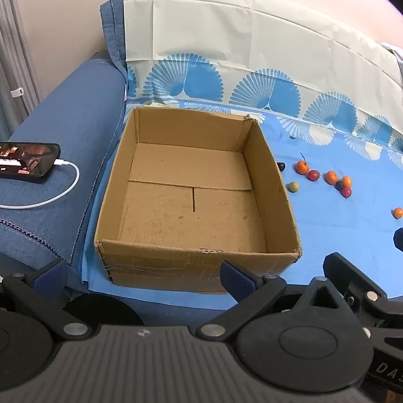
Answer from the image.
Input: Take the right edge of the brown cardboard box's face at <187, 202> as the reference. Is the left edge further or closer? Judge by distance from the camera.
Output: Closer
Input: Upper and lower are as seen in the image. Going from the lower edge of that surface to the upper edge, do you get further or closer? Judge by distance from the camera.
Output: Further
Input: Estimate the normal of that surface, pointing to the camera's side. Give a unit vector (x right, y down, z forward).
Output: x=0.17, y=-0.62, z=-0.76
